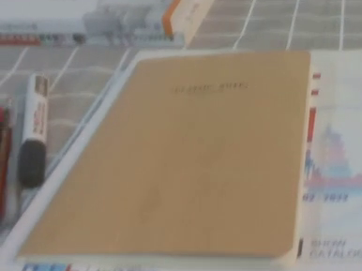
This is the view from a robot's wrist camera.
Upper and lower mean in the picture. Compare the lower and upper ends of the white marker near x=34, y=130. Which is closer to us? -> lower
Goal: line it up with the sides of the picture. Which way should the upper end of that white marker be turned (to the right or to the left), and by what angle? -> turn it left by 4°
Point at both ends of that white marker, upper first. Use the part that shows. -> x=38, y=74 and x=30, y=187
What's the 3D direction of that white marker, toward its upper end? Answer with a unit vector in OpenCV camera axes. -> [-0.15, -0.56, 0.81]
